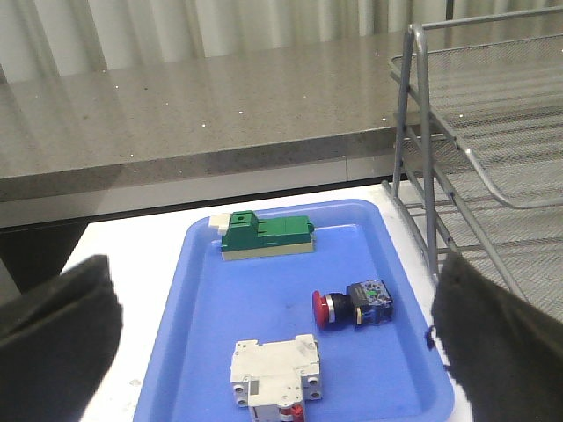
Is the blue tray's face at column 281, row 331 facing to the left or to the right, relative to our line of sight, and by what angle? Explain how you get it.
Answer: Normal (right, down, forward): (-0.13, -0.83, -0.54)
Result: 10 deg to the left
